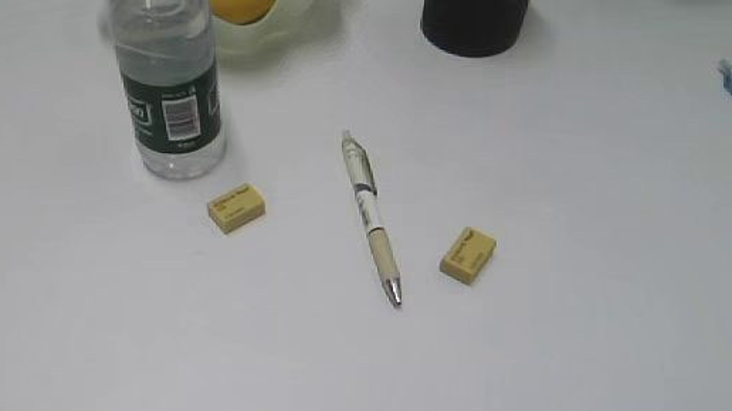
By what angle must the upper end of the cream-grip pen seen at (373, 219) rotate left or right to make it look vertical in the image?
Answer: Turn it 16° right.
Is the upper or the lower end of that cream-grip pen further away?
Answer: The upper end.
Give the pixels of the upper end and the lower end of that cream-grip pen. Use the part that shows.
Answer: (348, 130) and (397, 307)
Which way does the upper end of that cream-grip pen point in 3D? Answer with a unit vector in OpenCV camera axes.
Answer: (-0.21, -0.72, 0.66)
